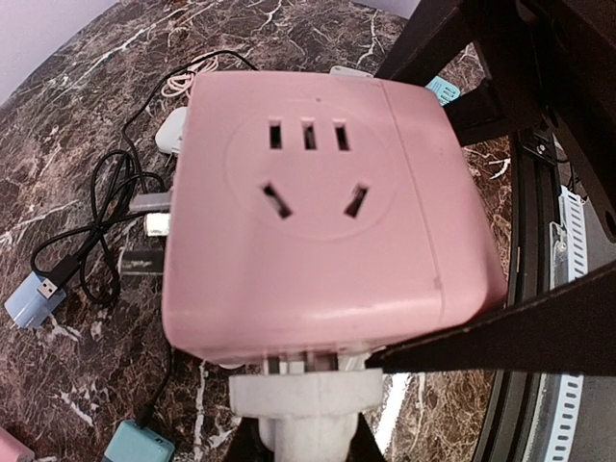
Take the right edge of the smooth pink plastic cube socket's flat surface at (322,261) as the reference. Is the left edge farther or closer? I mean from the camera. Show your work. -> Normal (right, down, forward): (0.13, -0.43, -0.89)
Result: Closer.
